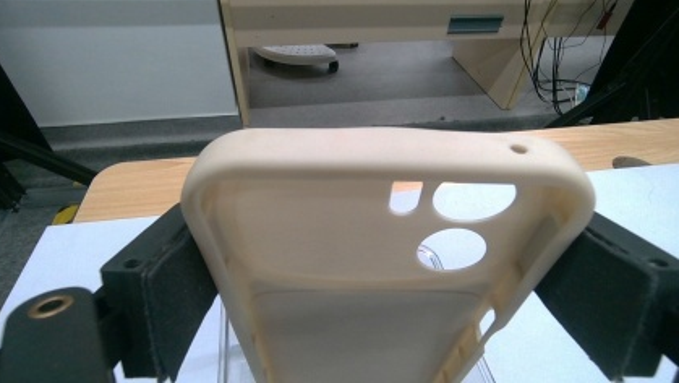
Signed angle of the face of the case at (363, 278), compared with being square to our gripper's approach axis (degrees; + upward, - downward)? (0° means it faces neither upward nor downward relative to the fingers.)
-18
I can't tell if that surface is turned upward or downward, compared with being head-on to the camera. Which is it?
Downward.
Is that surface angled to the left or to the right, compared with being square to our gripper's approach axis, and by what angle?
To the right by 2°.
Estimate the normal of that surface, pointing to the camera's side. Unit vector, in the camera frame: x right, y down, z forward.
[0.03, 0.60, -0.80]
